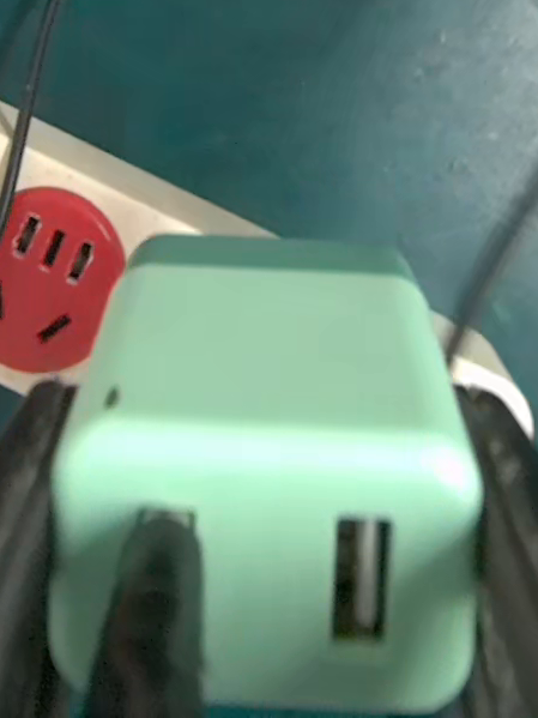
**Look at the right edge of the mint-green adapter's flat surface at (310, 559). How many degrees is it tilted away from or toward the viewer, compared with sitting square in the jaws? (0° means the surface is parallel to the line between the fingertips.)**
away by 2°

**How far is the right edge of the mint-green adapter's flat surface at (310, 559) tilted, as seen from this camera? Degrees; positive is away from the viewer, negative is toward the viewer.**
5

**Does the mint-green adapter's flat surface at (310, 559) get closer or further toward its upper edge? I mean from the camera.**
closer

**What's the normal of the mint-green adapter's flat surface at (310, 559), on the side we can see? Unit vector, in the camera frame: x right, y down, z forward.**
x=0.03, y=0.46, z=-0.89

